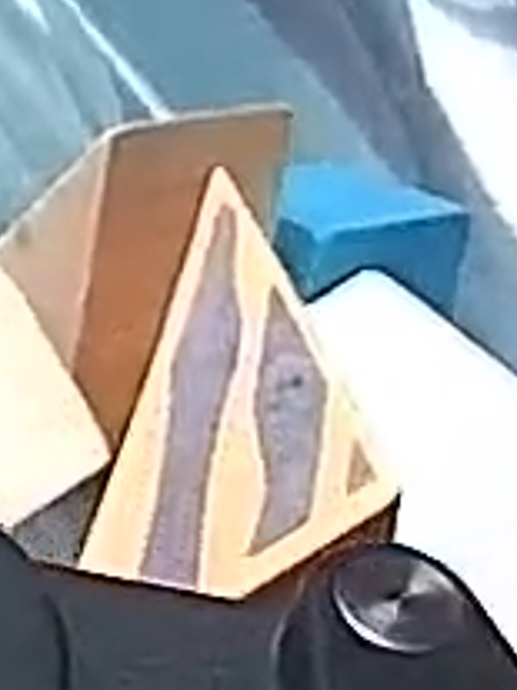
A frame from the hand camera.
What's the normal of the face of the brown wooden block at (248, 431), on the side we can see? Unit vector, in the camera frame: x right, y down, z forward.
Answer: (0.00, -0.40, -0.92)
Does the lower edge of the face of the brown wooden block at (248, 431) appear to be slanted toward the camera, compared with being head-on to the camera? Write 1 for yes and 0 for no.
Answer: 1
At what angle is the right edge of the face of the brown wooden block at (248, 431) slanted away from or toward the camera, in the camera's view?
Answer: away by 1 degree
